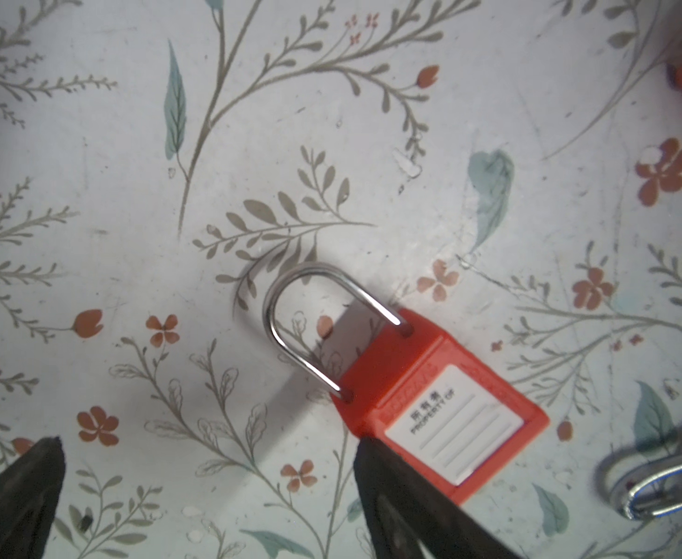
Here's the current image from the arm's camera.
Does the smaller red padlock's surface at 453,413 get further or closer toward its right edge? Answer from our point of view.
Further
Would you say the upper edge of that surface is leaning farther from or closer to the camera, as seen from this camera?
Closer to the camera
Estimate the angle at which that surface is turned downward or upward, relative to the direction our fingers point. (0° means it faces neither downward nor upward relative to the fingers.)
Upward by 12°
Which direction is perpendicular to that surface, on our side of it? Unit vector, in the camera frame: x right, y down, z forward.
[0.35, 0.27, -0.90]
